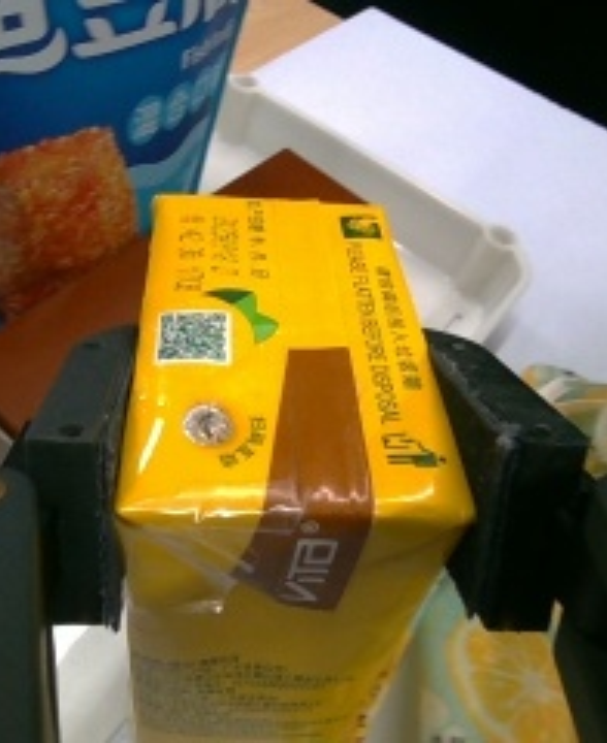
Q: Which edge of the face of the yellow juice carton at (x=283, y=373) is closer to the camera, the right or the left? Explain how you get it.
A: Normal (right, down, forward): (0.17, -0.67, -0.73)
Result: Left.
